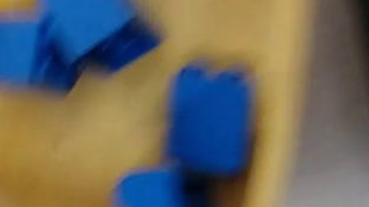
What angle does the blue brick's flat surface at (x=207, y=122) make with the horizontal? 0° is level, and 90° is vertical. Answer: 1°.
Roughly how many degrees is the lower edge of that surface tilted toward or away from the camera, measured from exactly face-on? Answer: Toward by 11°.
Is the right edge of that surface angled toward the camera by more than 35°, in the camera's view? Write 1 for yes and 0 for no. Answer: 0
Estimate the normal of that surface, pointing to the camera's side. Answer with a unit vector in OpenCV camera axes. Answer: (-0.30, -0.22, -0.93)
